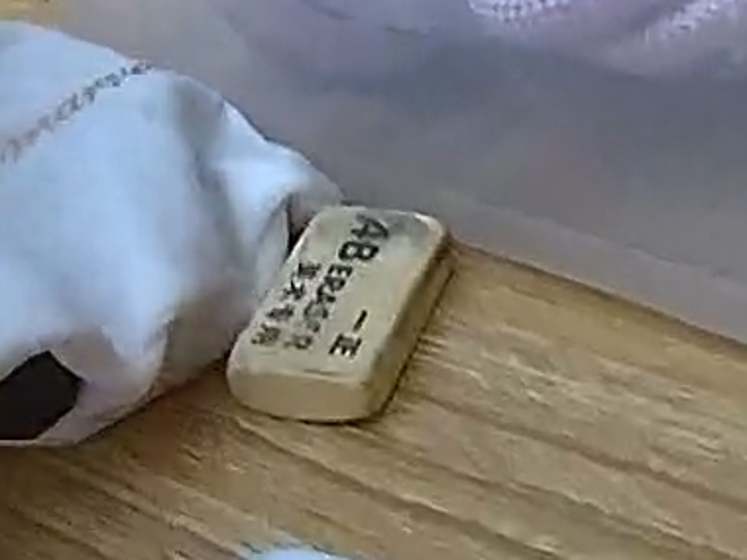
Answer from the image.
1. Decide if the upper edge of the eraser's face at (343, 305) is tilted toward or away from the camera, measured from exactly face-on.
Away.
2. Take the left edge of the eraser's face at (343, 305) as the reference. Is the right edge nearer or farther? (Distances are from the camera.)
Nearer.
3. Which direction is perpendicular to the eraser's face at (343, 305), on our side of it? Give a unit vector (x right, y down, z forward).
x=-0.14, y=-0.76, z=-0.63
